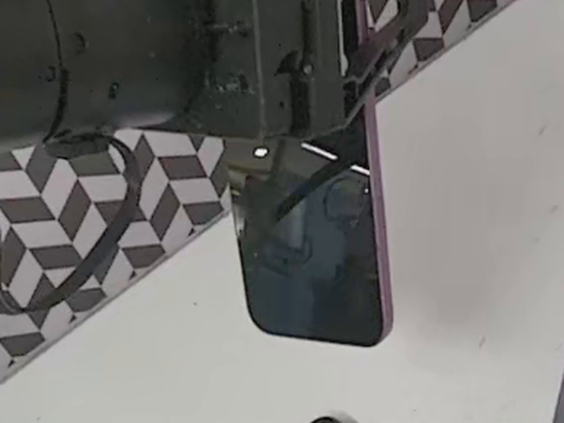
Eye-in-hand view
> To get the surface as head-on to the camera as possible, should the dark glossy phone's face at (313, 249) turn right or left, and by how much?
Turn it 23° right
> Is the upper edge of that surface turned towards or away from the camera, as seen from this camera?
Towards
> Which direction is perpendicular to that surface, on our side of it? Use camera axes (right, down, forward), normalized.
[-0.40, 0.24, -0.89]
